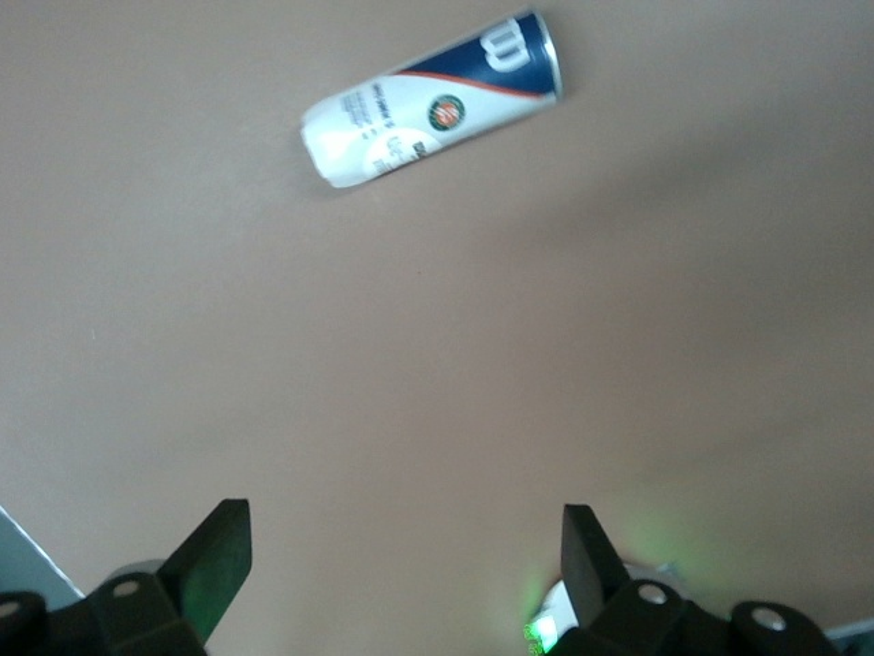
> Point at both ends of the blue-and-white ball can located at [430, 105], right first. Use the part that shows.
[555, 49] and [313, 159]
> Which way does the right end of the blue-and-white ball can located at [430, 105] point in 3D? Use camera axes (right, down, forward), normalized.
[0.92, -0.36, -0.16]
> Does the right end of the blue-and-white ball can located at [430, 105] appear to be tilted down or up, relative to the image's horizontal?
Up
